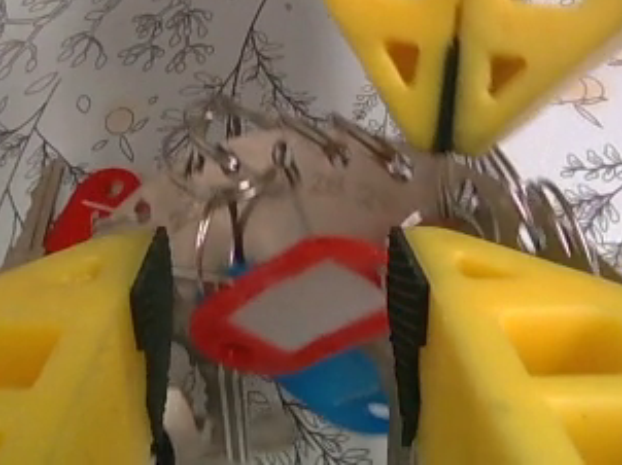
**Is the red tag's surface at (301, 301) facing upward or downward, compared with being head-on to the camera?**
down

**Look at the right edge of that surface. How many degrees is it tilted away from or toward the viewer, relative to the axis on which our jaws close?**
3° toward

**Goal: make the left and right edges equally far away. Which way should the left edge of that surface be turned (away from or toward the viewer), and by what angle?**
turn it 2° toward the viewer

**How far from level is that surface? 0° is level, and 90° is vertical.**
51°

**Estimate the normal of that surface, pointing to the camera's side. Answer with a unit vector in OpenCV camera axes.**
(-0.02, 0.47, -0.88)

